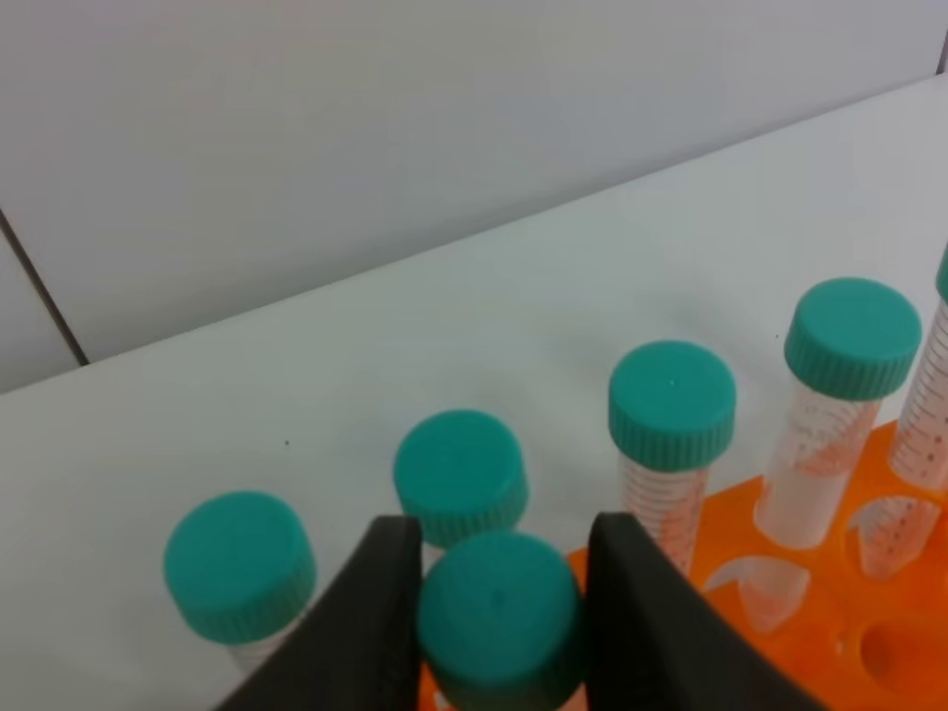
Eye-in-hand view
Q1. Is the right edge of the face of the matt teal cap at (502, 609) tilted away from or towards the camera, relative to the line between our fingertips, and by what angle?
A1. towards the camera by 1°

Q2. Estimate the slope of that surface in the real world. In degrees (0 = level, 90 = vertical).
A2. 2°

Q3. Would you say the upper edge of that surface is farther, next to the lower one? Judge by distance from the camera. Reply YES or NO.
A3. YES

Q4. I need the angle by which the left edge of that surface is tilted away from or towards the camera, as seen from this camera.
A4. 0°

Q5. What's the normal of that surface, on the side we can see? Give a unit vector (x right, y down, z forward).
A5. (-0.02, -0.72, -0.69)

